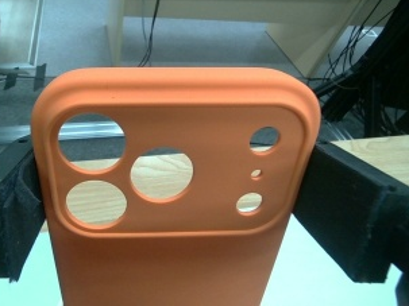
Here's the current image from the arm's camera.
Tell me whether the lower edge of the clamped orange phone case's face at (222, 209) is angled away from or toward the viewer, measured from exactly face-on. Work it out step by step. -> Normal (right, down, forward): x=0.23, y=0.49, z=-0.84
Result: away
